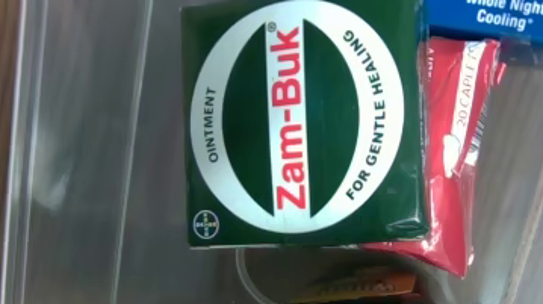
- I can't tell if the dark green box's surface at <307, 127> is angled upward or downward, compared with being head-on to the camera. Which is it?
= Up.
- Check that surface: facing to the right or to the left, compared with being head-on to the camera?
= Left.
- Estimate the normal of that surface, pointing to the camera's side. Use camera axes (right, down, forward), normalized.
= (-0.35, -0.09, -0.93)
